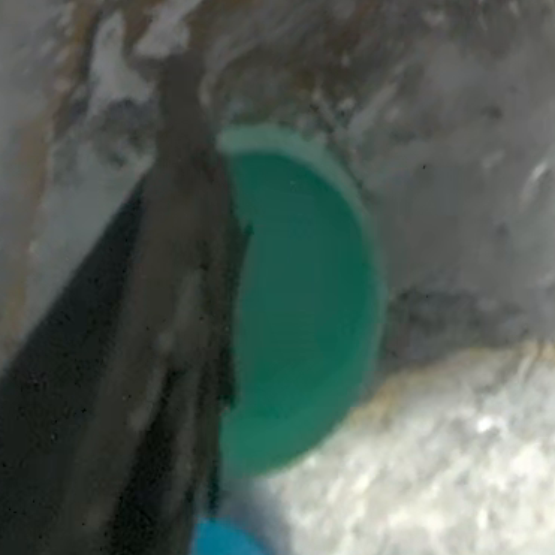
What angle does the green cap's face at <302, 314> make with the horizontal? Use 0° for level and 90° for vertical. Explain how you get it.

Normal (right, down, forward): x=-0.04, y=0.36, z=-0.93
Up: x=0.03, y=0.43, z=-0.90
Result: 6 deg

